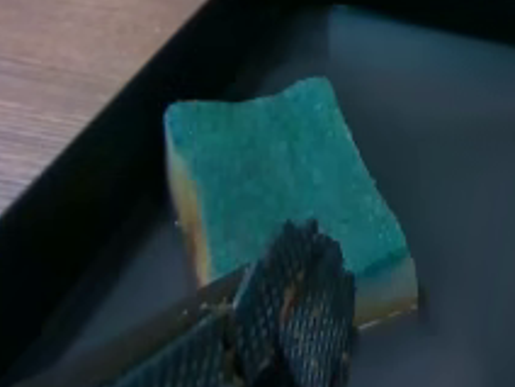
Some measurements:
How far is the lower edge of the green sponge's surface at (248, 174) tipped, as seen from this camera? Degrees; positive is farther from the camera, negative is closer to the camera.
-43
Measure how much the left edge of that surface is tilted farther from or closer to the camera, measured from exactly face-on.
0 deg
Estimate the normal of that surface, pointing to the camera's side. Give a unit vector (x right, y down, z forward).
(0.00, -0.67, -0.74)
